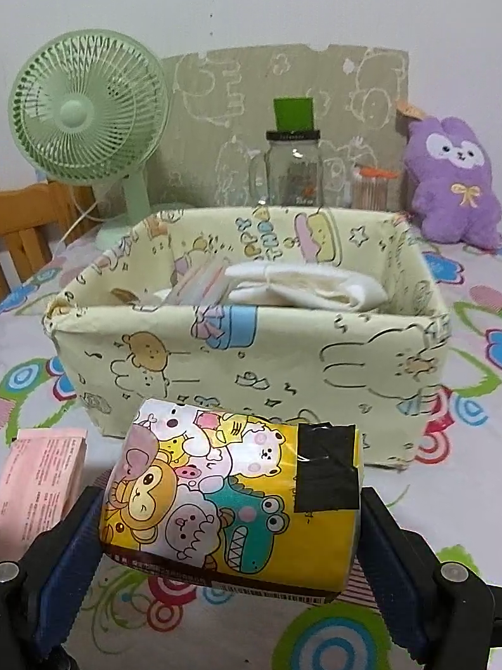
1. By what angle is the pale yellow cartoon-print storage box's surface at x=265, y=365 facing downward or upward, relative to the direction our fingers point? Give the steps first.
Normal (right, down, forward): [-0.16, 0.58, -0.80]
Fingers: [-0.06, -0.11, 0.99]
Result: 30° down
